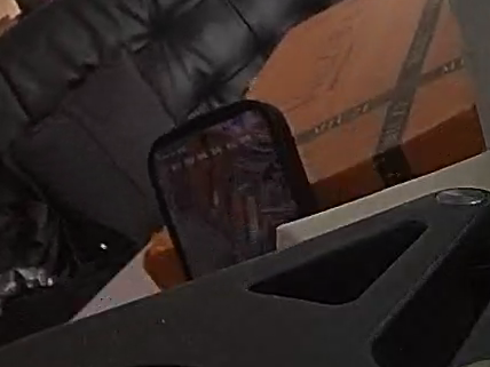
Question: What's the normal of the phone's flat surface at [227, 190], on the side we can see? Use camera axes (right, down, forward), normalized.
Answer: [-0.53, 0.13, -0.84]

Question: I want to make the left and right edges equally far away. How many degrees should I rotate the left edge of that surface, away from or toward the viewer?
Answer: Turn it 34° toward the viewer.

